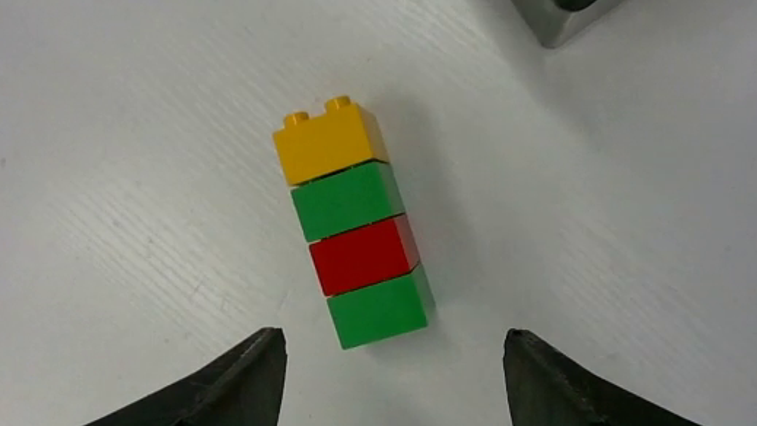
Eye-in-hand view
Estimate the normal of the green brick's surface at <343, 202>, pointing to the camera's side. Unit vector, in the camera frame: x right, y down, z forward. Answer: [-0.23, 0.02, -0.97]
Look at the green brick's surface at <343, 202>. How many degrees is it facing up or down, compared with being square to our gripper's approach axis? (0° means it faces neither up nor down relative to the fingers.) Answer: 43 deg up
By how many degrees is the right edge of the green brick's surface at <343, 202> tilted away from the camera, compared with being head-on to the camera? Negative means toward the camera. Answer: -17
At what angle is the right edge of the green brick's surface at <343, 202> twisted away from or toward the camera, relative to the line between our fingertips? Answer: 11 deg toward the camera
